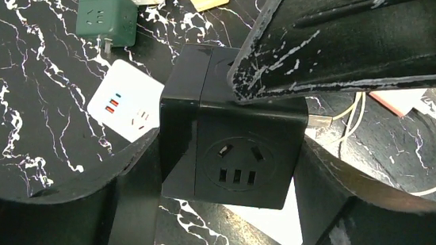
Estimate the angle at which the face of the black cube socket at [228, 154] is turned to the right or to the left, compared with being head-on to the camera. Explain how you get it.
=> Normal (right, down, forward): x=-0.10, y=0.56, z=-0.82
Result: left by 6°
